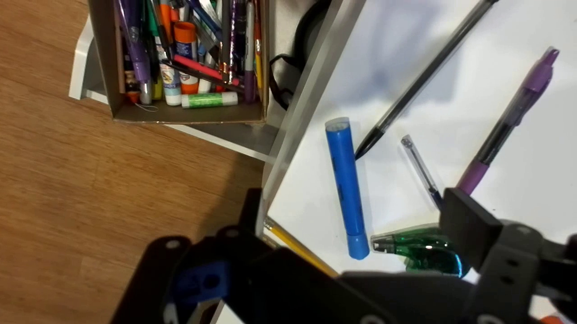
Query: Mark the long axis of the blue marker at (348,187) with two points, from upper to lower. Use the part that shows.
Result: (337,118) and (359,259)
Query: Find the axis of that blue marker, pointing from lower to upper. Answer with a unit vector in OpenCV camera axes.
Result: (-0.21, -0.91, -0.37)
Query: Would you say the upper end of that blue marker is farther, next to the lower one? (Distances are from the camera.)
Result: no
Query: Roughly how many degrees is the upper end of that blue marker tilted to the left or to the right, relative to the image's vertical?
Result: 9° to the left
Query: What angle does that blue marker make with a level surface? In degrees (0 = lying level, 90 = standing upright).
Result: 0°
